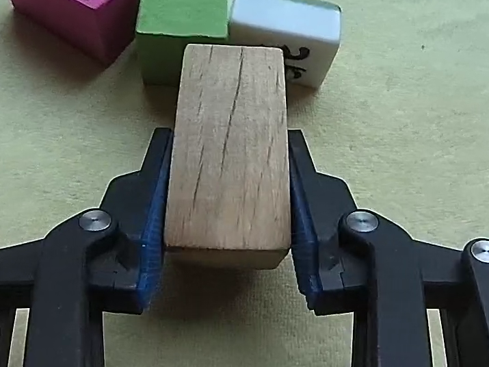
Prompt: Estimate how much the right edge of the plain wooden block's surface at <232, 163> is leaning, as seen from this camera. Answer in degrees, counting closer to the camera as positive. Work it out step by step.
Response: Normal (right, down, forward): (0.10, -0.36, -0.93)
Result: -5

